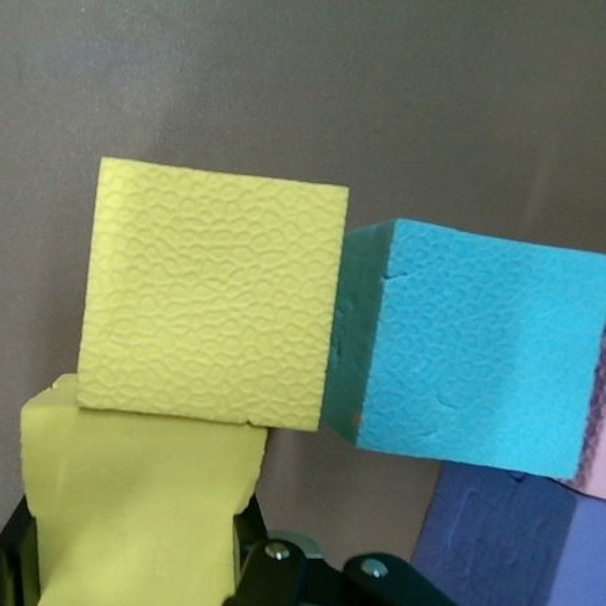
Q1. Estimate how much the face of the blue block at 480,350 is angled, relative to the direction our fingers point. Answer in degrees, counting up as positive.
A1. 3

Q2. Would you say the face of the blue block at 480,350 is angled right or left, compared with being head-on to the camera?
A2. right

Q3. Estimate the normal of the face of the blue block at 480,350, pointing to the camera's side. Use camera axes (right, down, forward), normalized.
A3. x=0.28, y=0.04, z=-0.96

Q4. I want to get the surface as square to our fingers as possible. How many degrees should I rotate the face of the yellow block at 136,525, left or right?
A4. 0°

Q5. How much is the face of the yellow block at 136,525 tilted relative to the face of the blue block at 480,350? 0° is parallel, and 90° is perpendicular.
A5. 2°

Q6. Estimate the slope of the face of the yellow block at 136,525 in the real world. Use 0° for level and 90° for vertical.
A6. 2°

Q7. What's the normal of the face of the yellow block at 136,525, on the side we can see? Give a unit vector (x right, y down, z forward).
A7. x=0.24, y=0.06, z=-0.97

